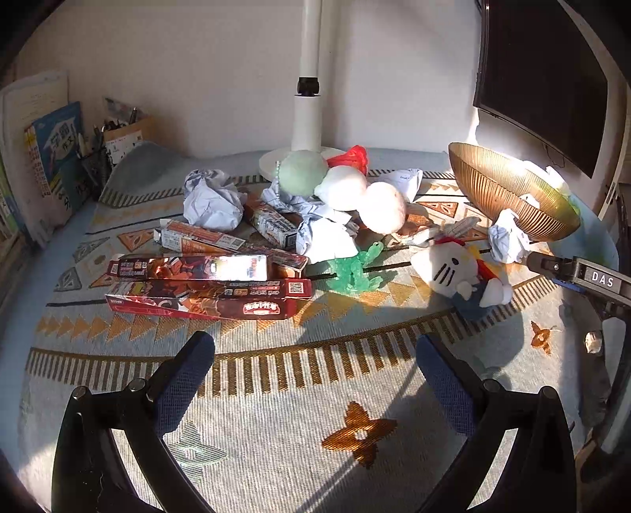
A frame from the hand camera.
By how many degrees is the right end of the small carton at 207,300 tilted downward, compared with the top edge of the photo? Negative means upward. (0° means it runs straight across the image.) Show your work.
Ends: right 312,300; left 105,296
Result: 1
